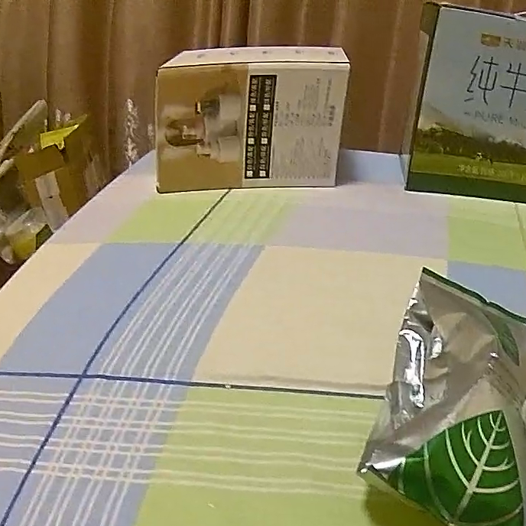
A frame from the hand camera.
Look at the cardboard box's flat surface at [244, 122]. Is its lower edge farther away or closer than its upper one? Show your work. Normal (right, down, forward): x=-0.02, y=0.45, z=-0.89
Result: farther away
